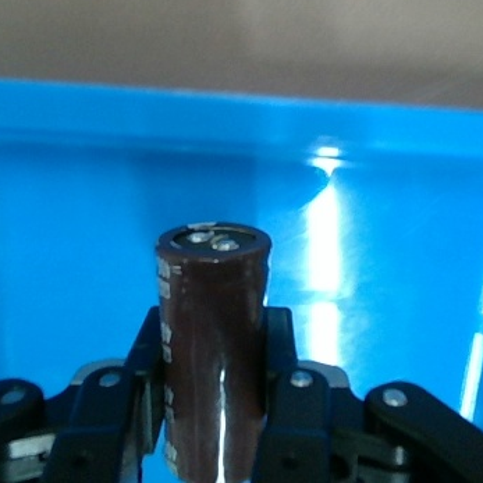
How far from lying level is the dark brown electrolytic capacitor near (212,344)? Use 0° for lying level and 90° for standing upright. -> 8°
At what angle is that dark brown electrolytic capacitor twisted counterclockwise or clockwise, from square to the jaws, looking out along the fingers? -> Clockwise by 1°
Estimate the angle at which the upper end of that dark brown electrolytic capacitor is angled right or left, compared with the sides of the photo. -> 0°
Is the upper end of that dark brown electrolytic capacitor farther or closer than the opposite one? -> Closer
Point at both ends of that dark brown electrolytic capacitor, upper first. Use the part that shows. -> (211,223) and (212,482)
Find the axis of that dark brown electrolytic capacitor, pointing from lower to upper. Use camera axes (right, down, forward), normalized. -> x=0.00, y=-0.97, z=-0.23
